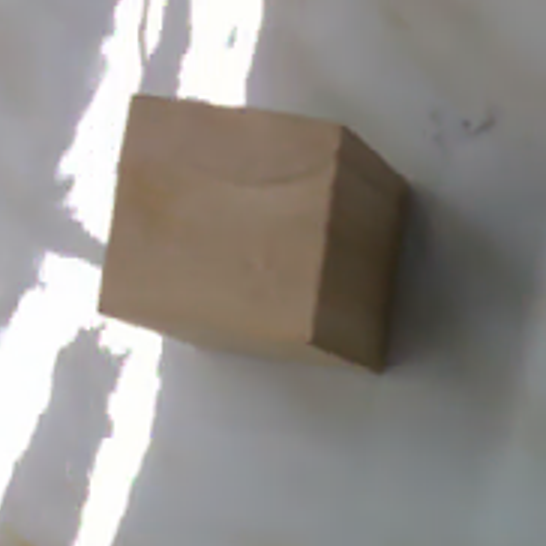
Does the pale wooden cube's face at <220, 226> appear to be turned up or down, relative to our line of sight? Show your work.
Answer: Normal (right, down, forward): (-0.37, -0.16, -0.92)
Result: Up
